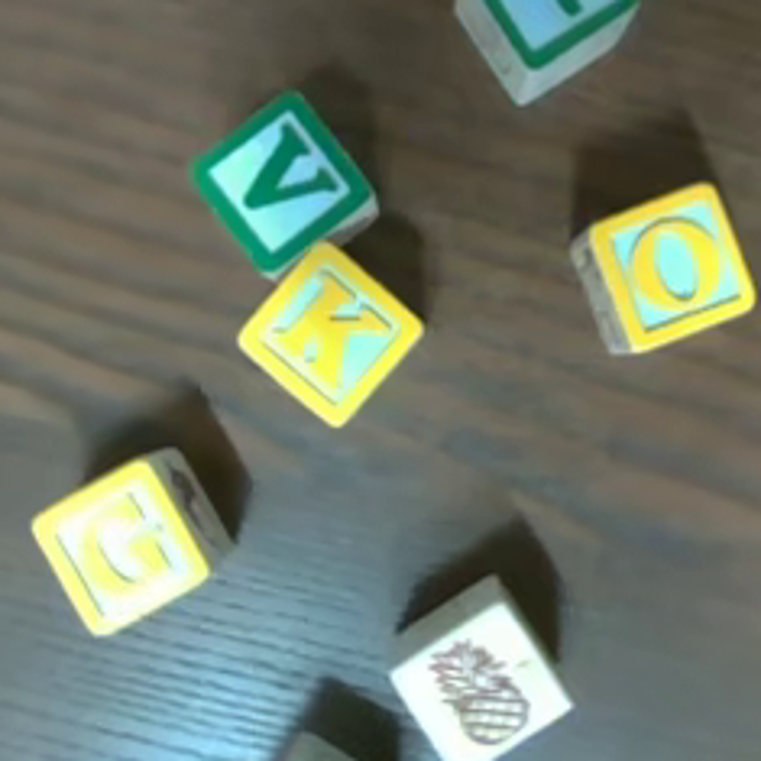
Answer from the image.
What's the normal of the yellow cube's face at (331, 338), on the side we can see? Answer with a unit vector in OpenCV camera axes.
x=-0.02, y=0.02, z=-1.00
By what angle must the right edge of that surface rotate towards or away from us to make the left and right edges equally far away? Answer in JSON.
{"turn": "away", "degrees": 4}
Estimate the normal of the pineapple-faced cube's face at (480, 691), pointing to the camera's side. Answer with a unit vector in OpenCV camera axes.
x=-0.02, y=0.05, z=-1.00
